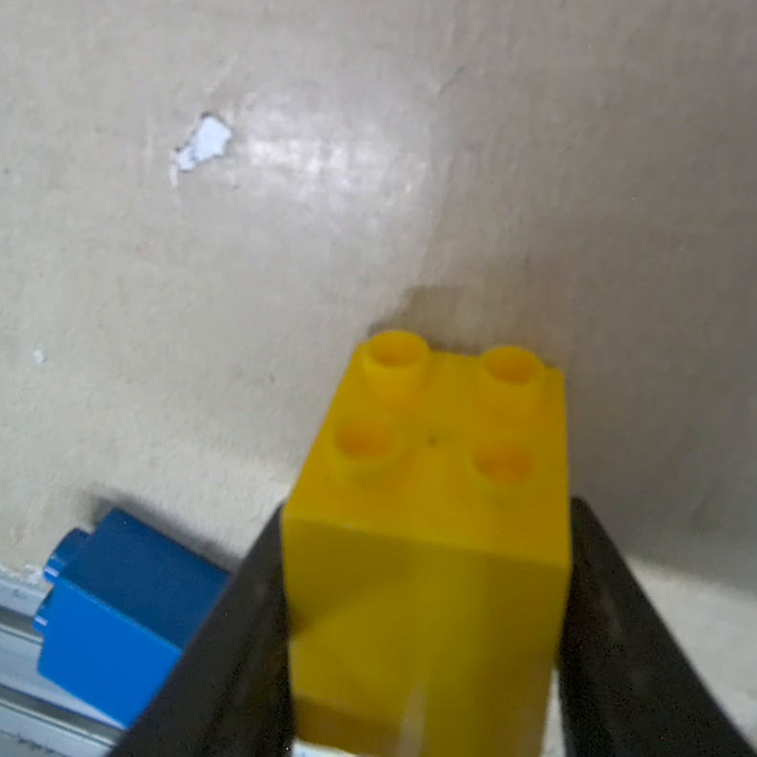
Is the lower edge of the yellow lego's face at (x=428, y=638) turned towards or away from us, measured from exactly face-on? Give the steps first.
Normal (right, down, forward): (-0.21, 0.53, -0.82)
Result: Away.
